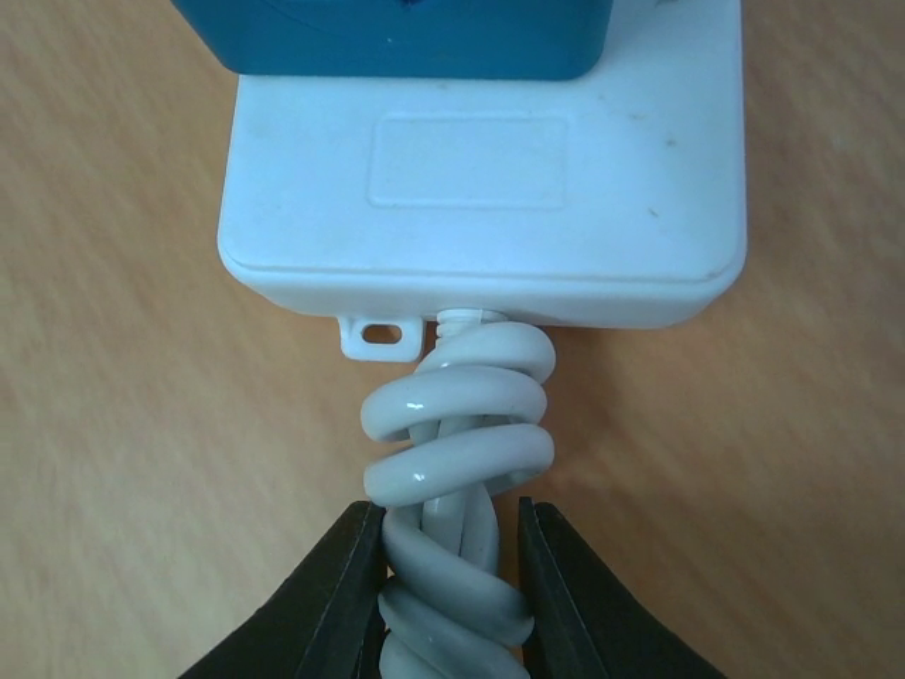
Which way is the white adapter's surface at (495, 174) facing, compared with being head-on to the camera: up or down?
Up
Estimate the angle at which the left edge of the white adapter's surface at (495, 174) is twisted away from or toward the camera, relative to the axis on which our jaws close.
6 deg away from the camera
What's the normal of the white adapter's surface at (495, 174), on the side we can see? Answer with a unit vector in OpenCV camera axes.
x=-0.11, y=-0.12, z=-0.99
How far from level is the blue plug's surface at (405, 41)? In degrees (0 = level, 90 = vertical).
89 deg
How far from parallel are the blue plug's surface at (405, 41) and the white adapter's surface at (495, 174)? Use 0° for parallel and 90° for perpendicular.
88 deg
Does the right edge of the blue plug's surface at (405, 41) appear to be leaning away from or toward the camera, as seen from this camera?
Toward the camera
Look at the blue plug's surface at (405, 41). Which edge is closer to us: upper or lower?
The upper edge
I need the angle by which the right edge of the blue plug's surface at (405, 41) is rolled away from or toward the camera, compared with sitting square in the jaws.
5 deg toward the camera
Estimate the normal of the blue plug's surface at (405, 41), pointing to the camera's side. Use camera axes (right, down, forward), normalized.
x=-0.09, y=0.99, z=-0.14
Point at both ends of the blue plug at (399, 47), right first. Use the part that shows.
(607, 46) and (182, 49)
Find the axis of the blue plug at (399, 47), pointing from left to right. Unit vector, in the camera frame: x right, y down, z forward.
x=0.99, y=0.07, z=-0.14
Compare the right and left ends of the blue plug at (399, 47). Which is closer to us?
The right end
